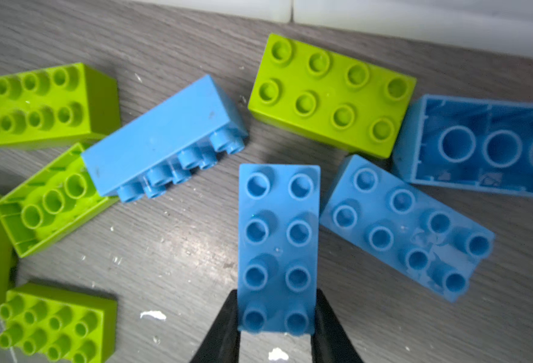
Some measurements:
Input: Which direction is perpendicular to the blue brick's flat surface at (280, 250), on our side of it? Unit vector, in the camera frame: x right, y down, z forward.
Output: (-0.07, -0.04, -1.00)
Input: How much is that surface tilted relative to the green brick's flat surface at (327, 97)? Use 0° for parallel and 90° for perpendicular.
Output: 7°
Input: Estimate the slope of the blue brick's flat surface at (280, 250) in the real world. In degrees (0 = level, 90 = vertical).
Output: 7°
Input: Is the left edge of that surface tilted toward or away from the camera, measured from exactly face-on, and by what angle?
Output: 0°
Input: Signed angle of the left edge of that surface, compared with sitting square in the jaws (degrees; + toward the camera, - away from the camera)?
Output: -2
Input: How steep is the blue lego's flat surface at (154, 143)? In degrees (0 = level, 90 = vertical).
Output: 2°
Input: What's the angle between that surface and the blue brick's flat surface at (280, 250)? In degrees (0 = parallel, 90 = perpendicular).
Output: 6°
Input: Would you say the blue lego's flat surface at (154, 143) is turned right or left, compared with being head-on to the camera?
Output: Left
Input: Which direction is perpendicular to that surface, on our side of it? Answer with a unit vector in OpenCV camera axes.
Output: (-0.12, 0.06, -0.99)
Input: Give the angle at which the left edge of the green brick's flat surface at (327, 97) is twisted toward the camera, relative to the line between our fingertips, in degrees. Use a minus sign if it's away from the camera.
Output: -7
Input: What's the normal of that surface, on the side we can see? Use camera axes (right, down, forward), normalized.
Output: (-0.15, 0.05, -0.99)
